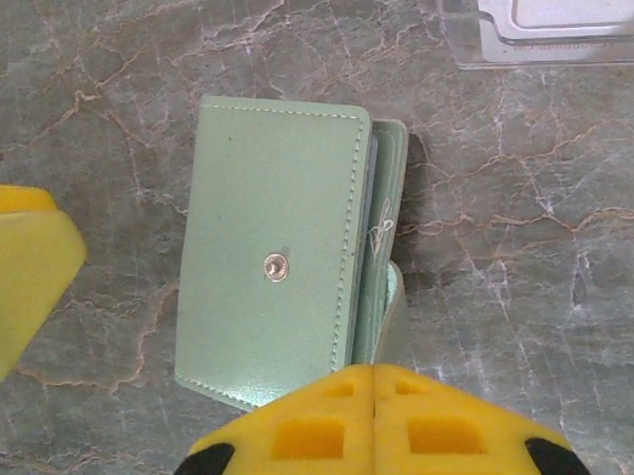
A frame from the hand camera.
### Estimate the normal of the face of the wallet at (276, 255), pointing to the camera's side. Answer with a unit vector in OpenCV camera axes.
[-0.50, 0.13, -0.86]

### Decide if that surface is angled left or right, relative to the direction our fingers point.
left

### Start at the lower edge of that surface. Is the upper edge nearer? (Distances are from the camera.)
yes

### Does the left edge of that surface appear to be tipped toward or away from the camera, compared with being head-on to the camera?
away from the camera

